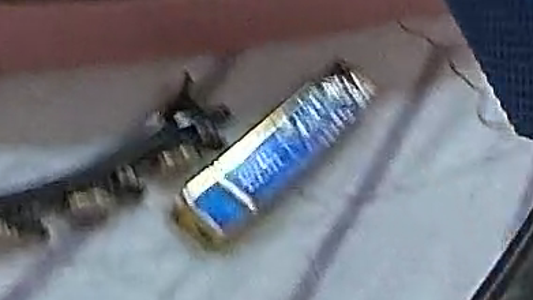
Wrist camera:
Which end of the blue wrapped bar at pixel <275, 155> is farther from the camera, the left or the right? right
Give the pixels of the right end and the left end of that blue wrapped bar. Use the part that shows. <361, 74> and <183, 230>
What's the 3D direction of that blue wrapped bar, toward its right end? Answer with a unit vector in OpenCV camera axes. [0.64, -0.60, 0.49]
